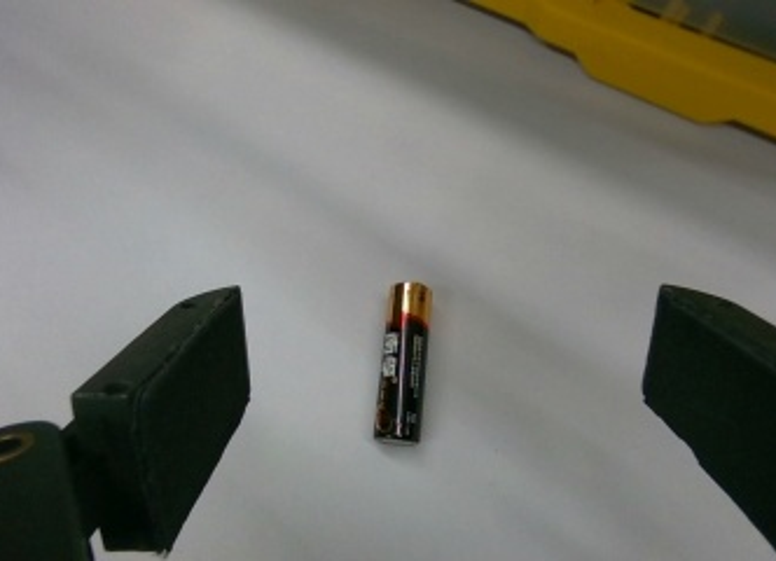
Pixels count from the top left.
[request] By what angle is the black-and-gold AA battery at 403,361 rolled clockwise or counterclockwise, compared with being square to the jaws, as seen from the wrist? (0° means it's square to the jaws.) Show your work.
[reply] Ends: upper 411,283; lower 395,443
Axis, lower to upper (right, down, forward): (0.11, -0.93, 0.35)
Fingers: (0.02, -0.30, 0.95)
Result: 7° clockwise.
